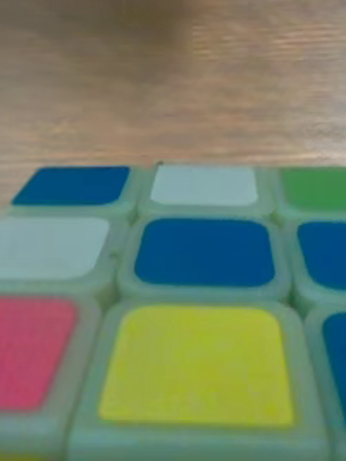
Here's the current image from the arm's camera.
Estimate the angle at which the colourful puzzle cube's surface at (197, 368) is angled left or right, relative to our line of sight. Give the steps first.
Normal (right, down, forward): [0.00, -0.86, -0.52]
Result: Right by 2°

